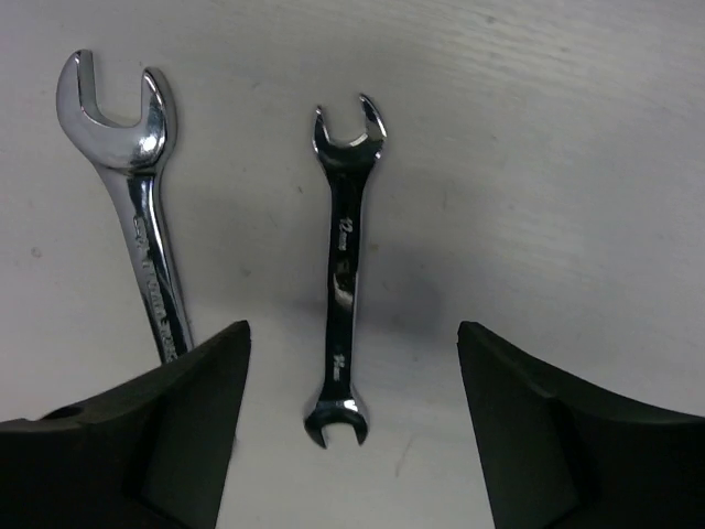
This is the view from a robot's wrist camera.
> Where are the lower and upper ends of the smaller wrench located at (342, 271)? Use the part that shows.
(334, 448) and (351, 95)
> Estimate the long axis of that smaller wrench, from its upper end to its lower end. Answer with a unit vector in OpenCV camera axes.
x=-0.05, y=0.91, z=0.40
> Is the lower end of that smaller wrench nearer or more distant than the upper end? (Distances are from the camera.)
more distant
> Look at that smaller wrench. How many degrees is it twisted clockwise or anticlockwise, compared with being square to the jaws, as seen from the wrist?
4 degrees clockwise
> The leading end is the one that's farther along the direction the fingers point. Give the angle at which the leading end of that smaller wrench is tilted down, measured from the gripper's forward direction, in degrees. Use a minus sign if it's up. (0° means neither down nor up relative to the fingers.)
-66
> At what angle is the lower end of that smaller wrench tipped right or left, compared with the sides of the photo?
3 degrees left
